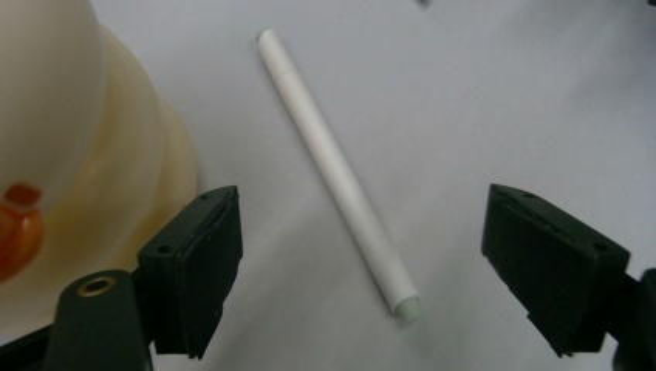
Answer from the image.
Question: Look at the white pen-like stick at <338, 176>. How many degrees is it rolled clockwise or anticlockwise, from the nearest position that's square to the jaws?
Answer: 30° anticlockwise

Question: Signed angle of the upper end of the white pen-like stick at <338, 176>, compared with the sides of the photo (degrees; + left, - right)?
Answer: 28

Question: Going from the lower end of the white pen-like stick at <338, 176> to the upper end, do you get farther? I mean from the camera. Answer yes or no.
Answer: yes

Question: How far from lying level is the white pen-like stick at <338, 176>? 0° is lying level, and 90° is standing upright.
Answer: 0°

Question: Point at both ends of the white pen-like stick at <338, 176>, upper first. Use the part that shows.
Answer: <263, 32> and <413, 319>

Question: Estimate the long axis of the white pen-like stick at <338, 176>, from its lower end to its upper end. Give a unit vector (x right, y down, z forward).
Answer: [-0.44, -0.86, 0.26]

